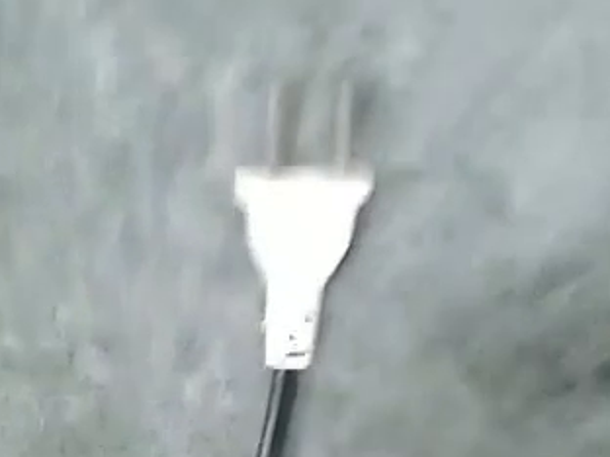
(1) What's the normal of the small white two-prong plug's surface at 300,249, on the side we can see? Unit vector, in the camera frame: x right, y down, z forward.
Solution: (0.13, 0.21, -0.97)
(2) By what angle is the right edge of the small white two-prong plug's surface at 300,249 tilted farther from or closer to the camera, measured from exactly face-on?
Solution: farther from the camera by 7°
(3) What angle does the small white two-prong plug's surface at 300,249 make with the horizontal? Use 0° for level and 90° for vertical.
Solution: 0°
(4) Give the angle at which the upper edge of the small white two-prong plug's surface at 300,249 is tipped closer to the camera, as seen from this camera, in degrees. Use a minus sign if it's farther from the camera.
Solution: 13
